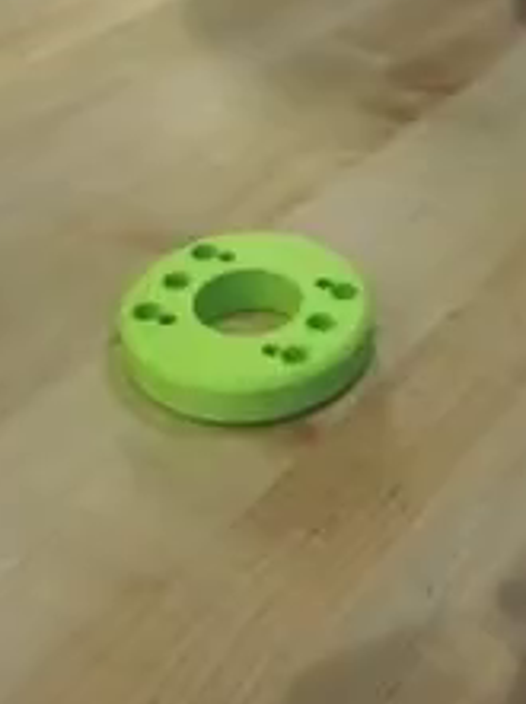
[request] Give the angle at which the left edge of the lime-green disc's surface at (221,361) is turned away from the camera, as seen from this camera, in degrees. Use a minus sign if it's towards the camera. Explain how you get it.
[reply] Normal (right, down, forward): x=-0.07, y=-0.74, z=-0.66
Result: 8
